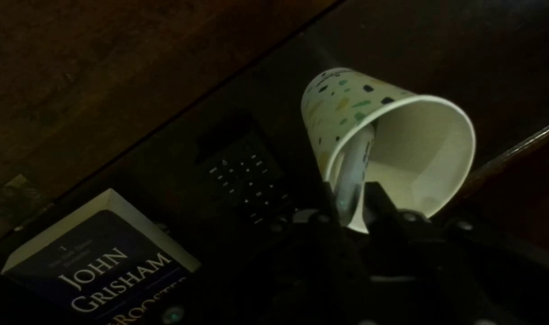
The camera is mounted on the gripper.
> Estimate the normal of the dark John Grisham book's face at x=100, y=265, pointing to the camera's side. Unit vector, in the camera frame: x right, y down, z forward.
[0.19, 0.50, -0.85]
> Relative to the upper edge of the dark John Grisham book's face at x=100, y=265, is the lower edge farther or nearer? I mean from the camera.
Farther.
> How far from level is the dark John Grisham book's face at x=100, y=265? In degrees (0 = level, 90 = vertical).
2 degrees.
